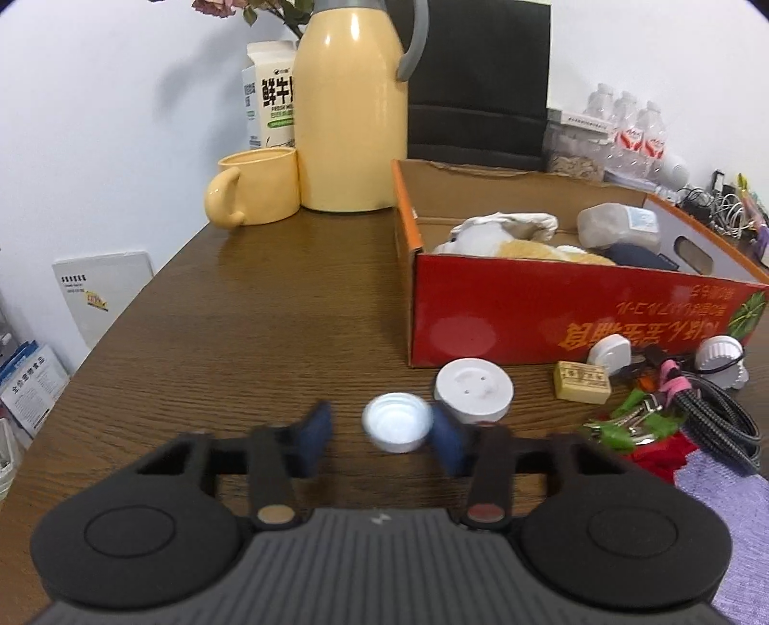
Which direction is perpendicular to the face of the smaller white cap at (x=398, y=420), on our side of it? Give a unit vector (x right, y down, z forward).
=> (-0.04, -0.73, -0.68)
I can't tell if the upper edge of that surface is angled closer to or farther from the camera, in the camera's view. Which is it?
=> farther
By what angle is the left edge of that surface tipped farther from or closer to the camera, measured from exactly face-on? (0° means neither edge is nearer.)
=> 0 degrees
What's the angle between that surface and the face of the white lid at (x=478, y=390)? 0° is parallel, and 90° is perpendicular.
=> 7 degrees
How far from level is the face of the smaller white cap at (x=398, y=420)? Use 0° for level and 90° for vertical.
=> 8 degrees
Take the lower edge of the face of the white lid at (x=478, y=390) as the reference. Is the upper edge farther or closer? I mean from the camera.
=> farther
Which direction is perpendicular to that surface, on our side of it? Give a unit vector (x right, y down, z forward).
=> (0.01, -0.80, -0.60)
